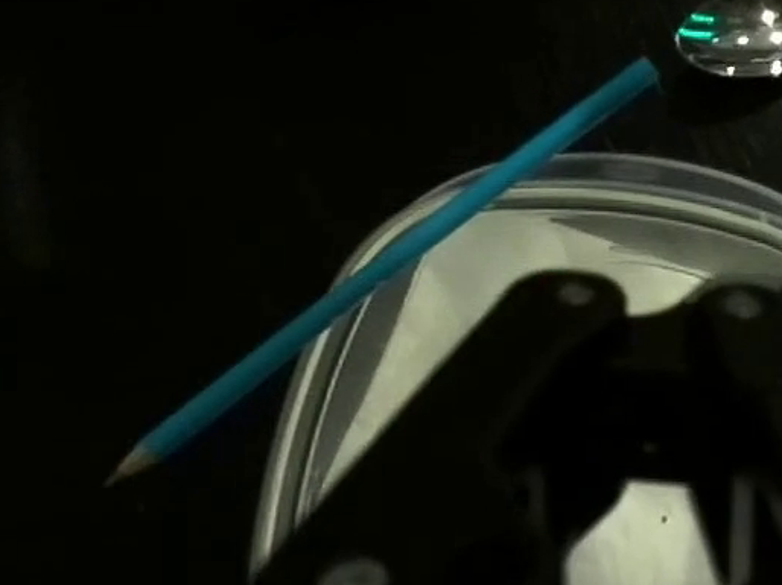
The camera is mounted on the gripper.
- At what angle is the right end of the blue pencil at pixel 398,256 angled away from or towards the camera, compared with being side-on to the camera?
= 12 degrees towards the camera.
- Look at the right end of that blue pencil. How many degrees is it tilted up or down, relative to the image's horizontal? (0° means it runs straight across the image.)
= 38 degrees up.
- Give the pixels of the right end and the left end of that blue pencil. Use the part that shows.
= 650,63 and 105,482
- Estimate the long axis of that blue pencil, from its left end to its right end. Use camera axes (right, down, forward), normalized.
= (0.77, -0.60, -0.22)
